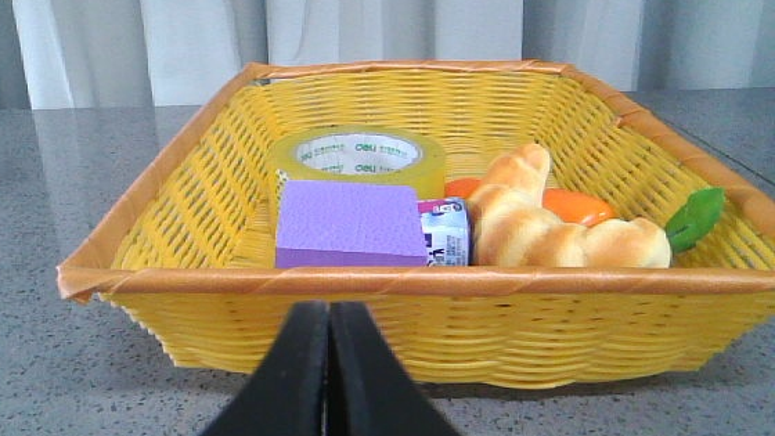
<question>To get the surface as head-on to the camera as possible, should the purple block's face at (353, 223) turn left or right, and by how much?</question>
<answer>Turn it left by 2°</answer>
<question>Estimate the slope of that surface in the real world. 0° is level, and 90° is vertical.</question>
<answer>3°</answer>
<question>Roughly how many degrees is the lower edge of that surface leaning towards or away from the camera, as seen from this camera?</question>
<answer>Towards by 62°</answer>
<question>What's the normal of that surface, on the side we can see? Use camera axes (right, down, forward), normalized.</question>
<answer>(0.04, -0.89, -0.46)</answer>
